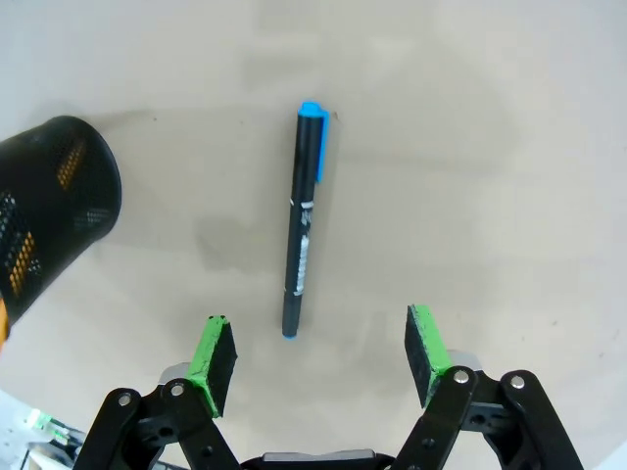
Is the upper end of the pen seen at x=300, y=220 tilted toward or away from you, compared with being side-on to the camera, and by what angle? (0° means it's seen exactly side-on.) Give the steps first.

Ends: upper x=314, y=102; lower x=288, y=338
Axis, lower to upper (right, down, forward): (0.12, -0.89, -0.45)
Result: 28° toward

